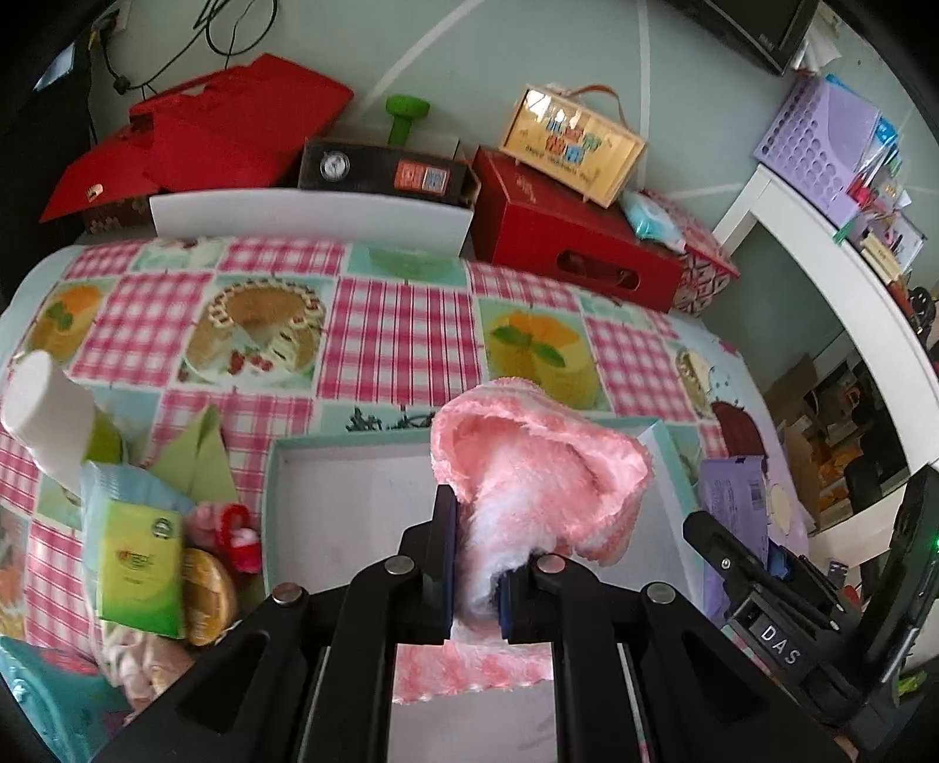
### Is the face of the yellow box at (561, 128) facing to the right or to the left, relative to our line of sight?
To the left

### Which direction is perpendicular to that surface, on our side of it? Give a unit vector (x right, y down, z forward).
x=-0.50, y=0.58, z=-0.64

